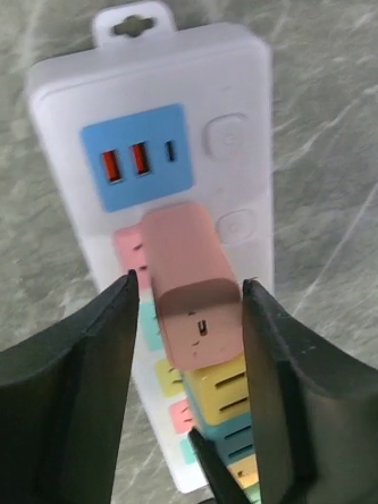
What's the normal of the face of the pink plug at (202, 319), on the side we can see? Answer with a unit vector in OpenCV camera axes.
(0.25, 0.49, -0.84)

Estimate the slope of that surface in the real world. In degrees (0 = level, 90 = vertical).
10 degrees

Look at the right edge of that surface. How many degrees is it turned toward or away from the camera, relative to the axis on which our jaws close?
Away by 17 degrees

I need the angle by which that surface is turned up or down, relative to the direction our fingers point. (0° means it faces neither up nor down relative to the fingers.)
Up by 22 degrees

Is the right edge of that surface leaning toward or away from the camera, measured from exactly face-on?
Away

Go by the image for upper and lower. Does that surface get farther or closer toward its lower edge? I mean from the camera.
Farther

